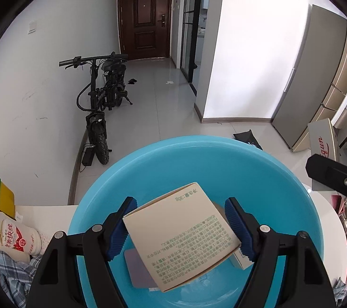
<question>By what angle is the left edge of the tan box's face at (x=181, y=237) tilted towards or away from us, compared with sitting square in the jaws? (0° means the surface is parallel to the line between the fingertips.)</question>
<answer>2° towards us.</answer>
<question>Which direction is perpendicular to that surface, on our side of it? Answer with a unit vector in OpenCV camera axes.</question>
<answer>[0.01, -0.64, -0.77]</answer>
